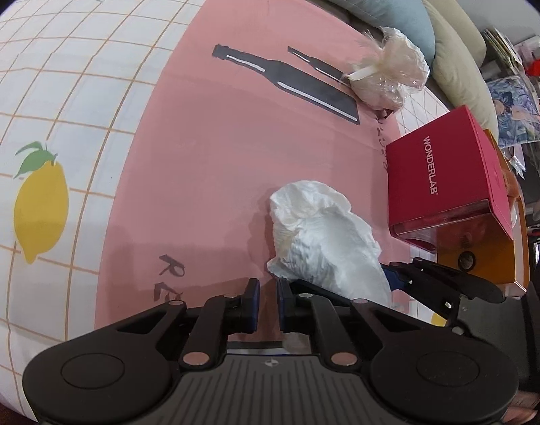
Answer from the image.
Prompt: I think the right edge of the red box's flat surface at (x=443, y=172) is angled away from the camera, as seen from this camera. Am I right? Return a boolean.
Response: False

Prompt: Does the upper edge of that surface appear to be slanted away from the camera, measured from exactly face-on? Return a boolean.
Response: True

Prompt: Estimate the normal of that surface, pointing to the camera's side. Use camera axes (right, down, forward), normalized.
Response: (-0.89, -0.28, -0.37)

